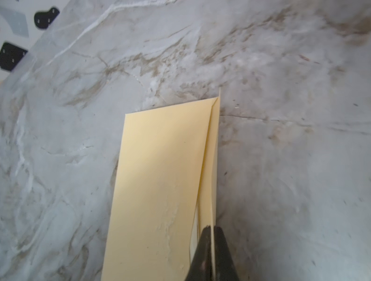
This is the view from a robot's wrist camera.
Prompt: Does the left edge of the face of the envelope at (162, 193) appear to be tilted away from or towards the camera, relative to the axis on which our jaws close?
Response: Away from the camera

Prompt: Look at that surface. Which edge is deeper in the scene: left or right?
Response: The left edge

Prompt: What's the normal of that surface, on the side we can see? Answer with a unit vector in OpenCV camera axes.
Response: (-0.48, -0.24, -0.84)

